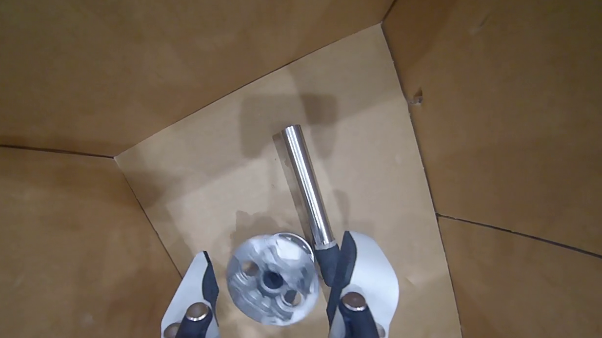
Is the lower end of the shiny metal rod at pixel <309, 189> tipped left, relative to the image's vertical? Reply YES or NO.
NO

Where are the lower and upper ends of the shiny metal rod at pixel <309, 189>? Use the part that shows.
<327, 248> and <289, 126>

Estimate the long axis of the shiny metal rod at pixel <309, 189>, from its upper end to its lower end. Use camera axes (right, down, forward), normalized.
x=0.31, y=0.95, z=-0.05

